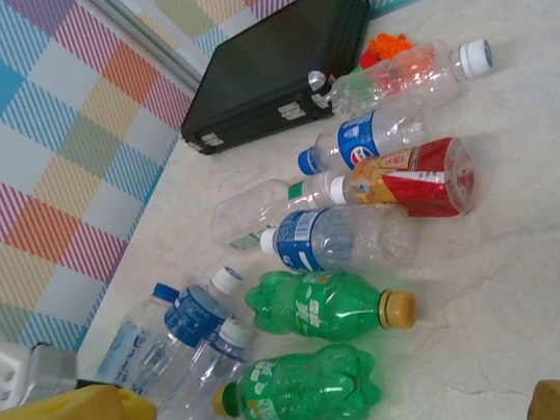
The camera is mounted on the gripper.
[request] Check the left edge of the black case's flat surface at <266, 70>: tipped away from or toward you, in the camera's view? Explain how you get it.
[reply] Normal (right, down, forward): [-0.65, -0.48, -0.59]
Result: Away.
